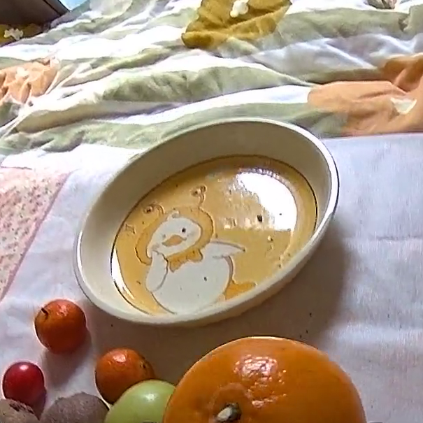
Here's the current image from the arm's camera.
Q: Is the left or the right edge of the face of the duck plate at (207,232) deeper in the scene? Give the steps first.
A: Normal (right, down, forward): x=-0.33, y=-0.67, z=-0.66
Result: The left edge
